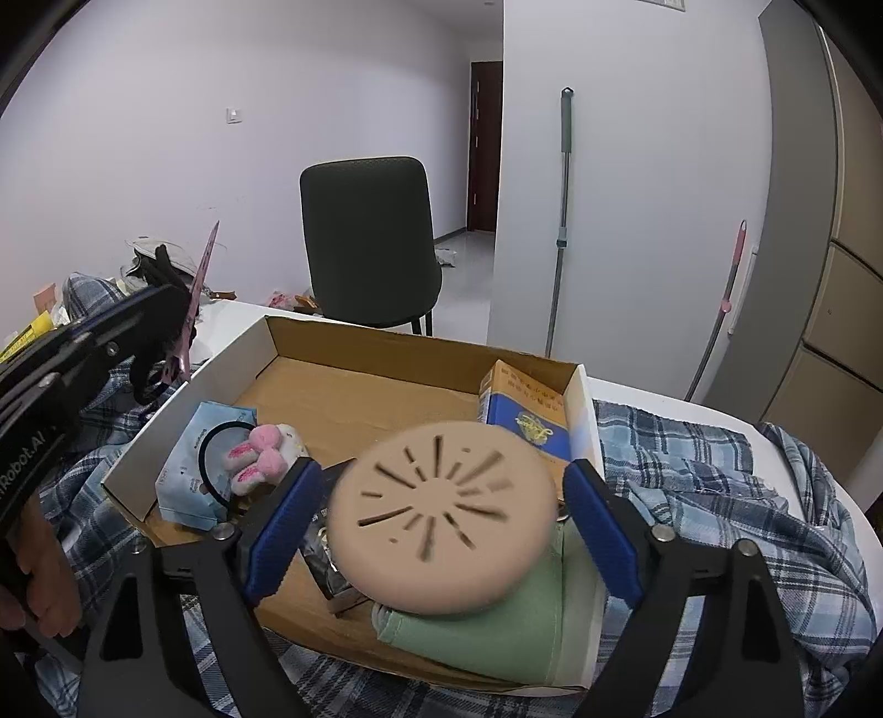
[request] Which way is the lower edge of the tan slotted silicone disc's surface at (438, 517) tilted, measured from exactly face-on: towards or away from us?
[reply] towards us
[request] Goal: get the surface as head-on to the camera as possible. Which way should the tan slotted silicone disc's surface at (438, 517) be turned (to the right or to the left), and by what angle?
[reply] turn it 6 degrees to the right
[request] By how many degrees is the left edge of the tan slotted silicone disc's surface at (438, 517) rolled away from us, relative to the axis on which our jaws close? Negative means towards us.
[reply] 5
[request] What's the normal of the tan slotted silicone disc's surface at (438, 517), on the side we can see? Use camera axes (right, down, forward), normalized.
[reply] x=-0.08, y=-0.78, z=-0.61
